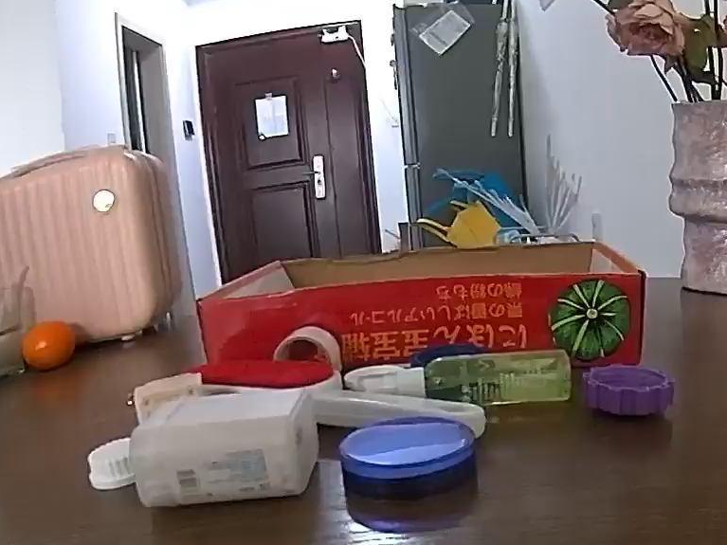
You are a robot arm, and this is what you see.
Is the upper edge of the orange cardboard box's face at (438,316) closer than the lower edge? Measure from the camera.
yes
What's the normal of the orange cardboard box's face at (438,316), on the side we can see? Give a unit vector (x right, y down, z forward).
(-0.16, 0.16, -0.97)
